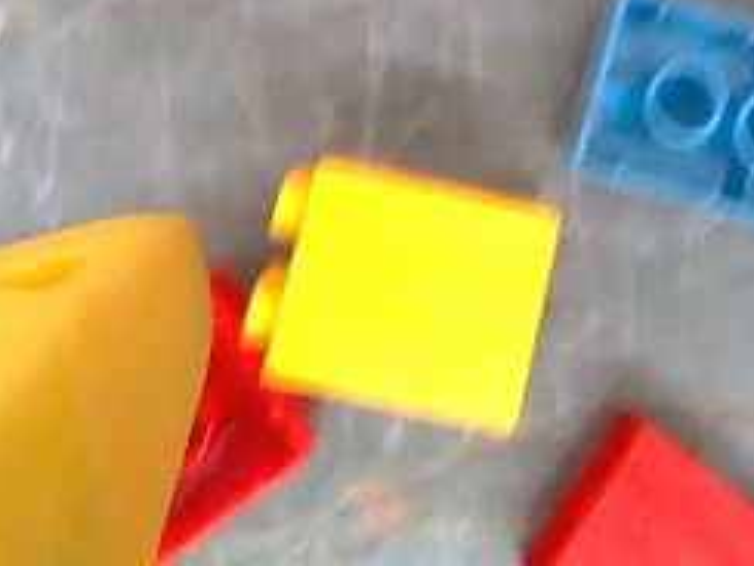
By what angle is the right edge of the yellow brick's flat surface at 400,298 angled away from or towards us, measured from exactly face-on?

towards by 1 degree

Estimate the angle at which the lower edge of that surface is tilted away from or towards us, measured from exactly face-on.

away by 7 degrees

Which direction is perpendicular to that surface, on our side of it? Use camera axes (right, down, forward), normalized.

(-0.04, 0.12, -0.99)

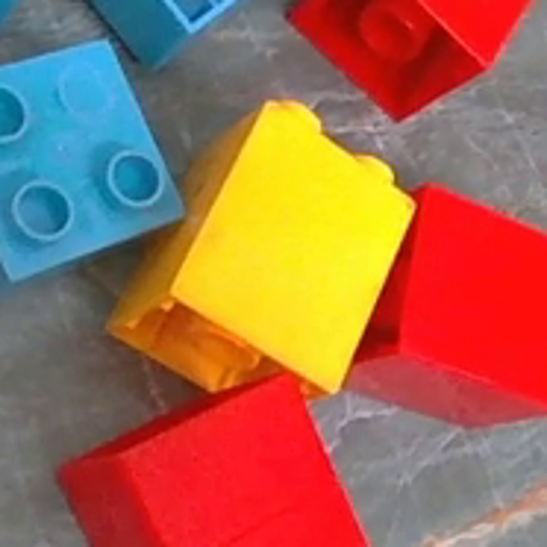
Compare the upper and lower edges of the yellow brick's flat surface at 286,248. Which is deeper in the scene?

upper

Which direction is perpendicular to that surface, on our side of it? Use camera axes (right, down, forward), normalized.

(0.42, -0.21, -0.88)

